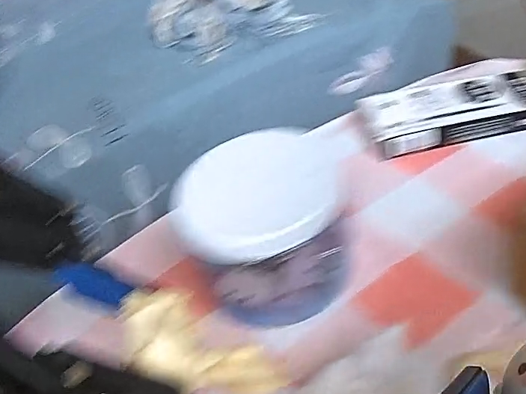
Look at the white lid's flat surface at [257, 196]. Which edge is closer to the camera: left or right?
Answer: Right
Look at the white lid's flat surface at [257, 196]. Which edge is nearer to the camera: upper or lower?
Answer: Lower
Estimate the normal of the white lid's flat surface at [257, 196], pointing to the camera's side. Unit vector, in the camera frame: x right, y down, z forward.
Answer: (-0.20, -0.75, -0.64)
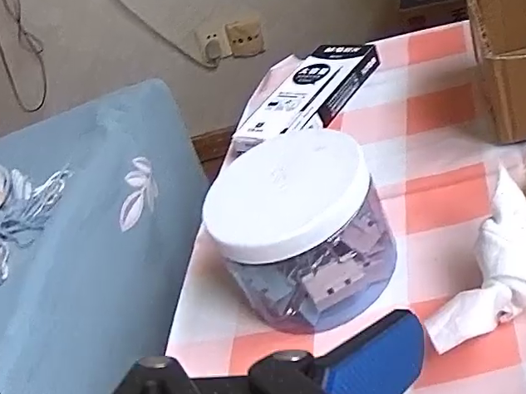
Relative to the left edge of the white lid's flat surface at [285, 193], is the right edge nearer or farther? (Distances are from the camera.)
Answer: Nearer
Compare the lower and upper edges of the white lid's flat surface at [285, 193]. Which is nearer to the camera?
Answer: Lower
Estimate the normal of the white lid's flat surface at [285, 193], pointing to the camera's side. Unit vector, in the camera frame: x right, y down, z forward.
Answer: (-0.37, -0.75, -0.55)
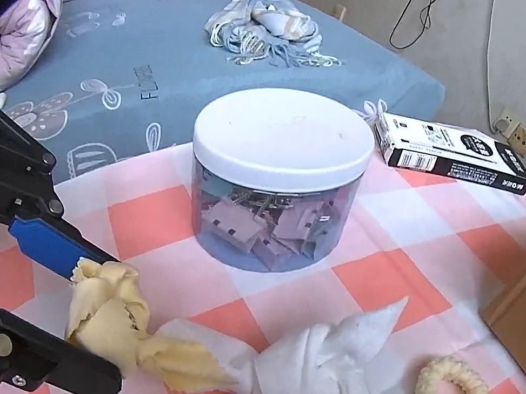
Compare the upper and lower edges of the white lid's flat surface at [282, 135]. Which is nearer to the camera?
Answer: Lower
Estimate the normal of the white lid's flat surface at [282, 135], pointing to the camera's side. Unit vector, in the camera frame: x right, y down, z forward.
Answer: (0.10, -0.77, -0.63)
